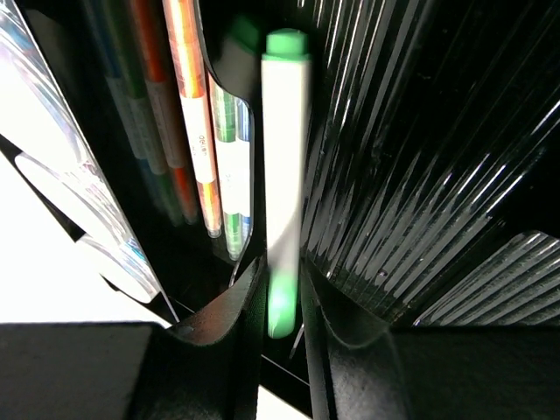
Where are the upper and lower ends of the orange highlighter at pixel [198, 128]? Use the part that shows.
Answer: [180, 0] and [214, 237]
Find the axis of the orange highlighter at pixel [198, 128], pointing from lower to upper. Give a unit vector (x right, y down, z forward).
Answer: [0.07, -0.59, -0.80]
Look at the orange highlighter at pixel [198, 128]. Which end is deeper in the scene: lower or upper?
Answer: lower
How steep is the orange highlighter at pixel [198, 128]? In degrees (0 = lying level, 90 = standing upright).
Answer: 0 degrees
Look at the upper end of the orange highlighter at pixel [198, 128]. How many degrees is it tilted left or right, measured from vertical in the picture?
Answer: 8 degrees left
